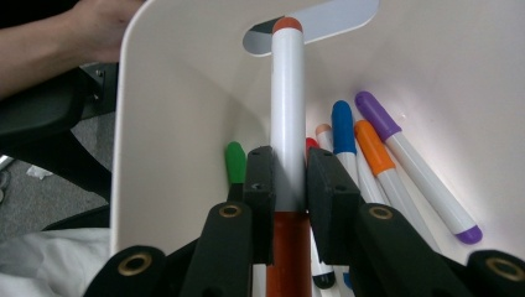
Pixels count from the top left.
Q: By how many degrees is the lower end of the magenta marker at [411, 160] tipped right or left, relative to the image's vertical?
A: right by 37 deg
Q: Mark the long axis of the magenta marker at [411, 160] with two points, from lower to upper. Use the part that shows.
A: [474, 243] and [359, 92]
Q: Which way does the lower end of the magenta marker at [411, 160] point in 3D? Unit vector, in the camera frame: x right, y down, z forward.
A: x=0.48, y=0.83, z=-0.28
